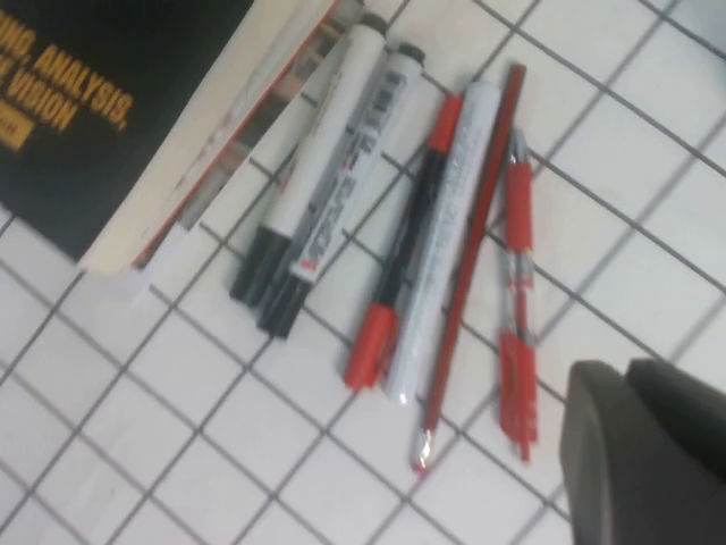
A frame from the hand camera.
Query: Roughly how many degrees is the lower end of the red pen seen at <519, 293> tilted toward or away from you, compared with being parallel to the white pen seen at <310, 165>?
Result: Away from me by 2°
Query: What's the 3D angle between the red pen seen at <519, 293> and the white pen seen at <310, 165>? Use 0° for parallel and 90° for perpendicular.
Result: 26°
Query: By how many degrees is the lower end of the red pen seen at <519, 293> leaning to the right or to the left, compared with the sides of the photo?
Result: 0°
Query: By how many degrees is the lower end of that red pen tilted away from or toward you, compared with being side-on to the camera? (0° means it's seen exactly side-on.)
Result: Toward me by 1°
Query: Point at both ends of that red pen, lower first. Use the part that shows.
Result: <518, 460> and <520, 128>
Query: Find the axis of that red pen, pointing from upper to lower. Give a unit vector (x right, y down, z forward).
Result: [-0.01, 1.00, -0.04]
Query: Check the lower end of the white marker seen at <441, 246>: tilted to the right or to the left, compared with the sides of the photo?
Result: To the left
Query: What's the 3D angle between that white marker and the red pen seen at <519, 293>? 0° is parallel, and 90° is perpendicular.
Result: 15°
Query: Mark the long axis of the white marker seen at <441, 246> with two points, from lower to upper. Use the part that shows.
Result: <397, 402> and <487, 84>
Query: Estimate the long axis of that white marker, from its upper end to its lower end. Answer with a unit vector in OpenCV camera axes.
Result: [-0.27, 0.96, 0.01]
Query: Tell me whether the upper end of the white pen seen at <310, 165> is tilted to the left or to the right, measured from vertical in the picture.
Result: To the right
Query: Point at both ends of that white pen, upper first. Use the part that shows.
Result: <382, 18> and <241, 301>
